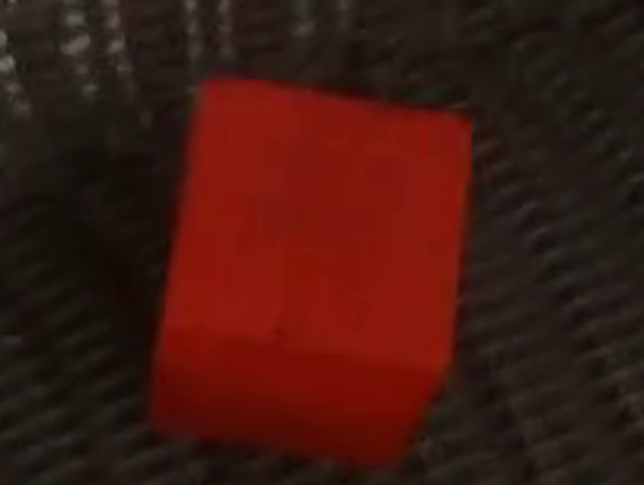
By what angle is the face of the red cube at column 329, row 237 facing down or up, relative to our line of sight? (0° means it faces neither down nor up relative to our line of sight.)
25° up
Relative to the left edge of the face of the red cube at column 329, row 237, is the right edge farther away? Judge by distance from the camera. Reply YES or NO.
YES
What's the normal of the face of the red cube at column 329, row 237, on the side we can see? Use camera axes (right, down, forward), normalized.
(0.17, -0.41, -0.90)
